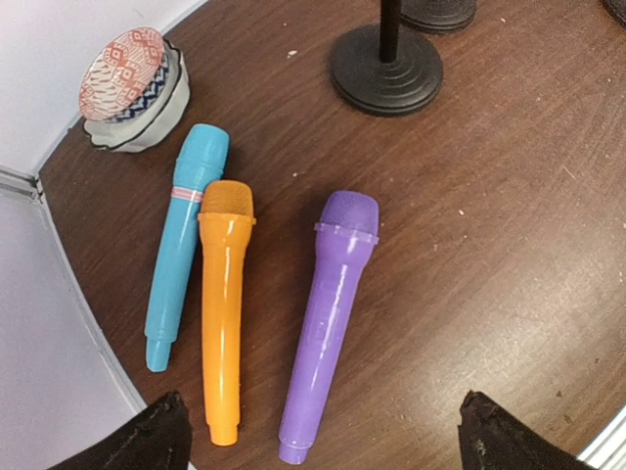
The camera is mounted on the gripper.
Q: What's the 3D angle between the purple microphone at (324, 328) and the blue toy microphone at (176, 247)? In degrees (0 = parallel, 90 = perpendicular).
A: 2 deg
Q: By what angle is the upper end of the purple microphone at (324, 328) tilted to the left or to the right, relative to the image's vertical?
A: 14 deg right
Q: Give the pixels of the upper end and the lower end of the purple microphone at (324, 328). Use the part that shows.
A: (356, 192) and (289, 463)
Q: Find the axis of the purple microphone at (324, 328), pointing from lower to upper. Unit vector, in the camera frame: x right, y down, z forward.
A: x=0.23, y=-0.97, z=0.00
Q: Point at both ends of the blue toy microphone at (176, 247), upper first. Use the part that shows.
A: (211, 125) and (154, 371)
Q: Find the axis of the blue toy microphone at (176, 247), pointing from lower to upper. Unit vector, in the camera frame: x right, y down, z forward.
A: x=0.26, y=-0.97, z=0.01
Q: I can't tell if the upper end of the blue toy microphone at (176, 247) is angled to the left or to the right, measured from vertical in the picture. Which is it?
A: right
